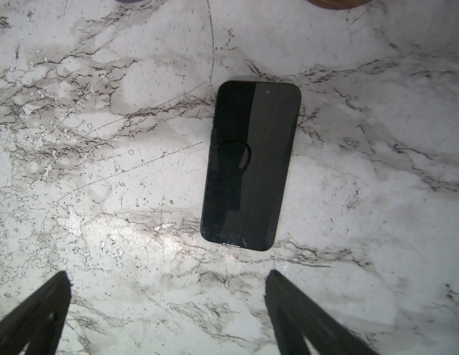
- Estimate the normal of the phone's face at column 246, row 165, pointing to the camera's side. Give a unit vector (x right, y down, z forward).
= [0.13, 0.17, -0.98]
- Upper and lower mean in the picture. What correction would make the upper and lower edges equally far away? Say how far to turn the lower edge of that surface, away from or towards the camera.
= turn it 7 degrees towards the camera
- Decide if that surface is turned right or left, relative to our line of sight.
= right
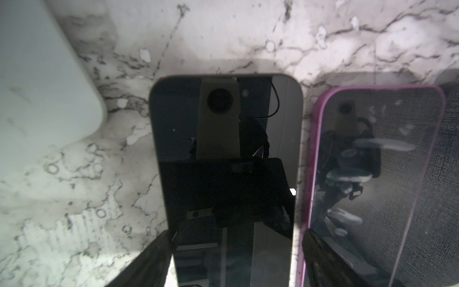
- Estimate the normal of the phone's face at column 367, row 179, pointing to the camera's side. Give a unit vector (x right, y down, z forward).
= [0.08, 0.24, -0.97]
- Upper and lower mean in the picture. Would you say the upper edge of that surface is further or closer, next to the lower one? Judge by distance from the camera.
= closer
